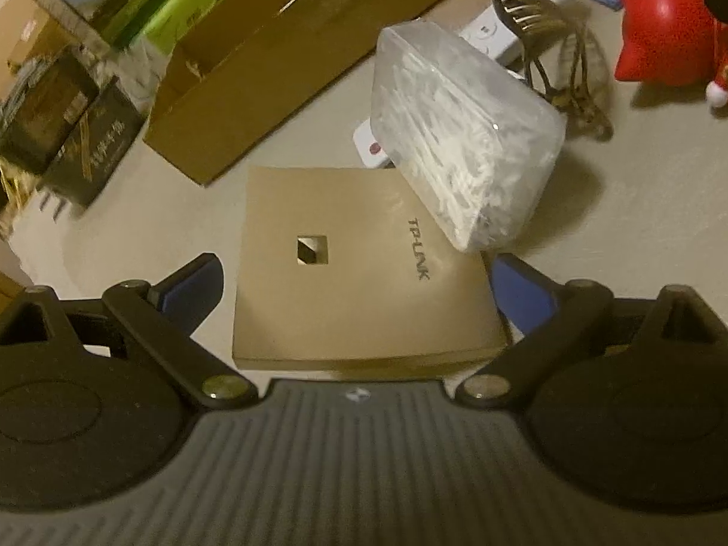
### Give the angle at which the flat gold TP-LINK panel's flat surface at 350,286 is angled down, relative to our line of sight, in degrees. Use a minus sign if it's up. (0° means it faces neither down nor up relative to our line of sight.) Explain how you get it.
Normal (right, down, forward): [0.07, -0.54, -0.84]
Result: -31

